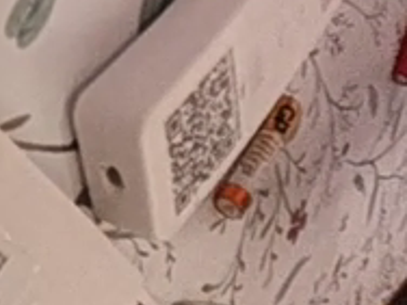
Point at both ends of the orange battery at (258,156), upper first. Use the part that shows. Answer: (296,100) and (218,211)
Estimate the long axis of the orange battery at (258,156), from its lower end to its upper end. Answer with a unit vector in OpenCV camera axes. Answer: (0.54, -0.66, 0.52)
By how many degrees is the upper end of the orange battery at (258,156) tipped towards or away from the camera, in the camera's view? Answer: 34° away from the camera
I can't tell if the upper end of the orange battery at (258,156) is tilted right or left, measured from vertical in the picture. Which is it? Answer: Right
